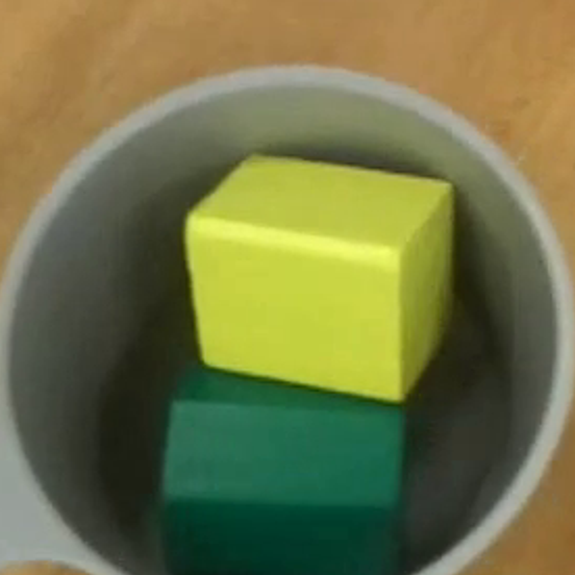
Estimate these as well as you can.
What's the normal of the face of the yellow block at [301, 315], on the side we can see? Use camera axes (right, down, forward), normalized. (-0.33, 0.58, -0.74)
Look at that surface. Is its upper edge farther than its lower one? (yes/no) No
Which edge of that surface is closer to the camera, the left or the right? The right edge
